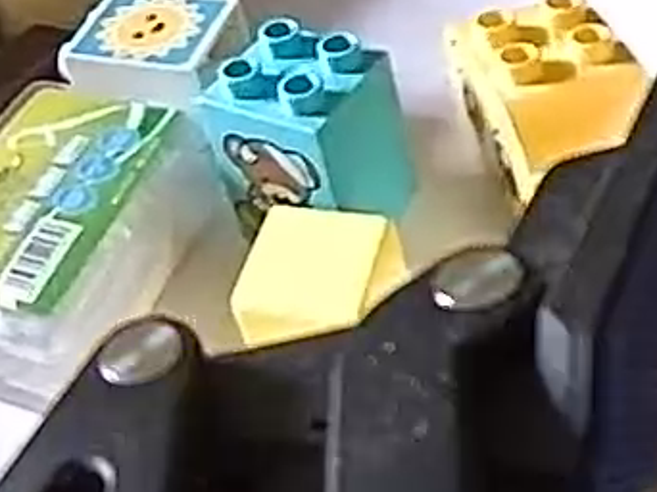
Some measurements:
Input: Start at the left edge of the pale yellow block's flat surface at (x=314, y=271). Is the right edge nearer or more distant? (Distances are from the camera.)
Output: nearer
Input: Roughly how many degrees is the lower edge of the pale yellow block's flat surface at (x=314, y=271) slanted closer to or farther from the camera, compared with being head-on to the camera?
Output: closer by 45°
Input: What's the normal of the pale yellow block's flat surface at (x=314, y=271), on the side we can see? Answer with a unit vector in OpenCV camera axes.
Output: (-0.22, -0.71, -0.67)
